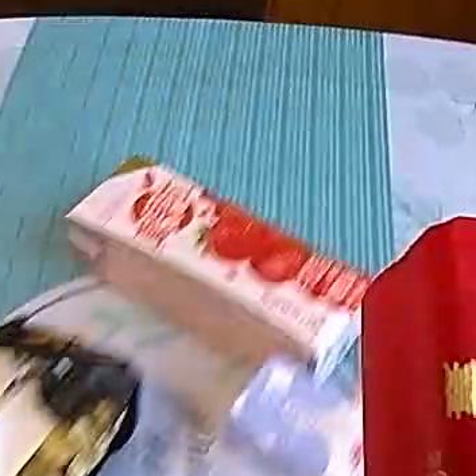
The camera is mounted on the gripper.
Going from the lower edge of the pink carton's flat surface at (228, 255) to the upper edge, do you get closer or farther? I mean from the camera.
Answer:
farther
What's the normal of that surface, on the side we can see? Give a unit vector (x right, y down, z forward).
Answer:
[0.04, -0.66, -0.75]
